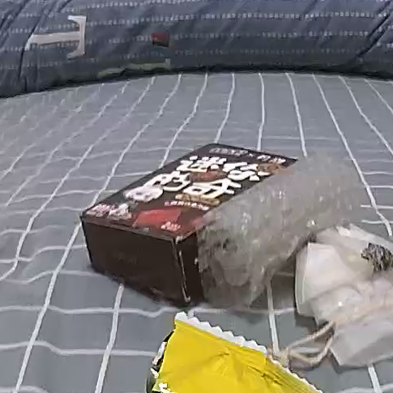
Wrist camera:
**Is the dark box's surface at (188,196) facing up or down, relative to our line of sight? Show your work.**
Normal (right, down, forward): (-0.10, -0.91, -0.40)
Result: Up

